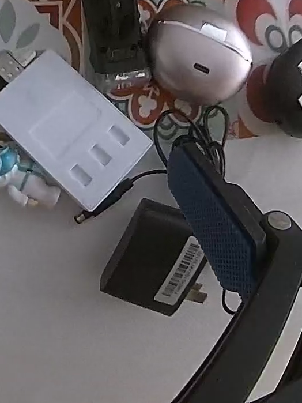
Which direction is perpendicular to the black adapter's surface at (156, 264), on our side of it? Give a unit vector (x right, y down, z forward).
[0.07, 0.21, -0.98]
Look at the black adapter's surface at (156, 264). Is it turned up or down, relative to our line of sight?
down
